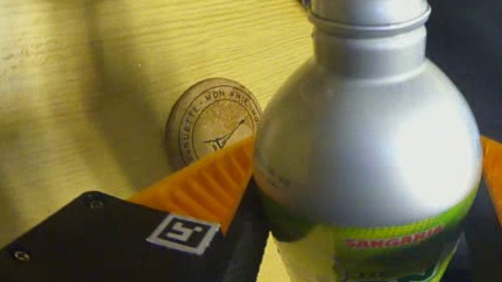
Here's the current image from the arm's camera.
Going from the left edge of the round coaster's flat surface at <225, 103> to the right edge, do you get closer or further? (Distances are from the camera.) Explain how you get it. Normal (right, down, forward): x=0.69, y=0.06, z=-0.72
Result: Further.
